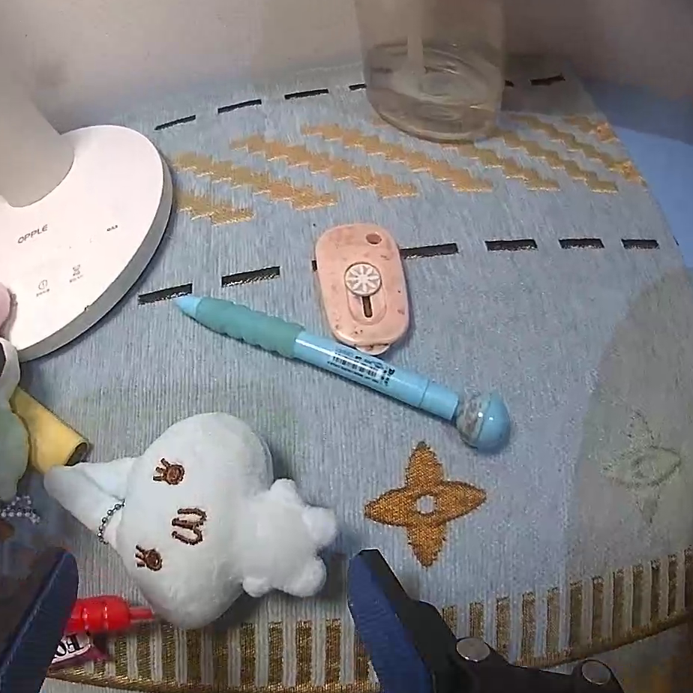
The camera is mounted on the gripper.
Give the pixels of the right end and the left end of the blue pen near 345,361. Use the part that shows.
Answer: 509,434 and 175,300
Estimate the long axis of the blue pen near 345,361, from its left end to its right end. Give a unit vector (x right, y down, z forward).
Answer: [0.91, 0.34, -0.22]
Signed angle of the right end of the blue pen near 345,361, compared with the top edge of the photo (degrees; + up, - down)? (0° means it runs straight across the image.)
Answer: -22
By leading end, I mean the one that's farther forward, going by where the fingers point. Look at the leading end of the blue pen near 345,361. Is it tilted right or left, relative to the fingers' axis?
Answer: left
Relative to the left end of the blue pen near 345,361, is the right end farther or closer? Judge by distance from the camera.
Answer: closer
